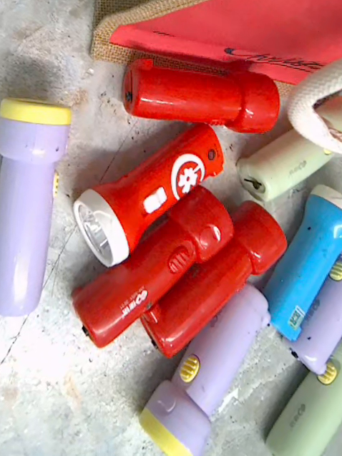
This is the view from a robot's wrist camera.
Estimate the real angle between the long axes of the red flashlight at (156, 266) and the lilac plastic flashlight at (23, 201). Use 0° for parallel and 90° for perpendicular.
55 deg
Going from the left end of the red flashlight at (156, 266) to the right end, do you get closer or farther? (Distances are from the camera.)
Farther
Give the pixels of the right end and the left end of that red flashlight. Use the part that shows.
(222, 205) and (84, 331)
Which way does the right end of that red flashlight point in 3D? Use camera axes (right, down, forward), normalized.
[0.76, -0.60, 0.22]
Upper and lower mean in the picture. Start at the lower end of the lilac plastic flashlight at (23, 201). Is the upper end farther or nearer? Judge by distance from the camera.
Nearer
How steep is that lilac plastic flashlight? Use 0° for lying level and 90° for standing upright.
8 deg
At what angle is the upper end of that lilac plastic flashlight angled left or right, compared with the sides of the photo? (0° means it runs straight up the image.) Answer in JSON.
{"direction": "right", "degrees": 6}
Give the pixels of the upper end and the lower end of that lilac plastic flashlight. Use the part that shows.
(34, 100) and (11, 315)
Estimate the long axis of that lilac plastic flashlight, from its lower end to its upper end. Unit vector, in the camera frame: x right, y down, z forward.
[0.13, -0.93, -0.36]
